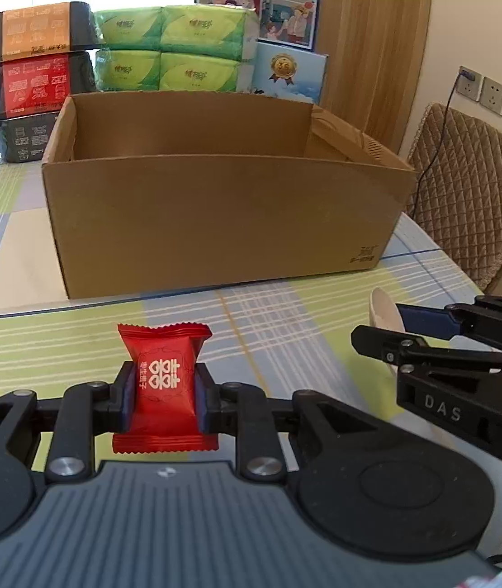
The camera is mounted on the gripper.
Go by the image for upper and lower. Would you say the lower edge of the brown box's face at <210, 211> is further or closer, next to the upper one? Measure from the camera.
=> Further.
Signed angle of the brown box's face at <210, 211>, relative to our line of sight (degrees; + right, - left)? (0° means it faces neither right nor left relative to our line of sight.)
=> 19
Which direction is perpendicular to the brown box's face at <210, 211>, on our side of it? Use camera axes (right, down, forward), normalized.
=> (0.34, 0.73, -0.60)
